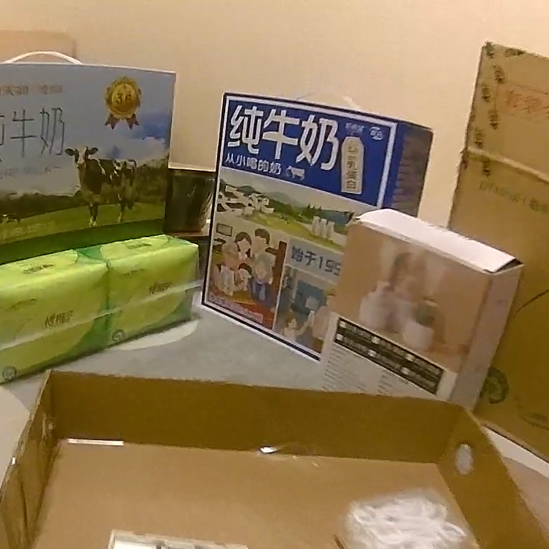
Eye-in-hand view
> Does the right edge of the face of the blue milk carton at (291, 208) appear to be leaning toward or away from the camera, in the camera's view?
toward
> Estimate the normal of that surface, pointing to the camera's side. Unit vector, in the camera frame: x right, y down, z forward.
[-0.59, 0.14, -0.80]
